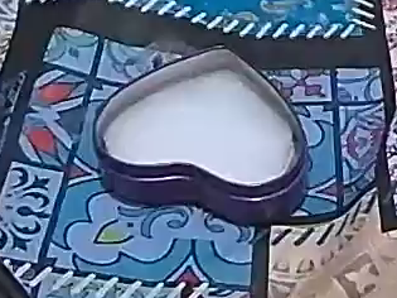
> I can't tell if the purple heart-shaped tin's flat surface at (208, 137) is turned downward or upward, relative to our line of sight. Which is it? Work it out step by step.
Normal (right, down, forward): (-0.05, -0.64, -0.77)
Result: Up
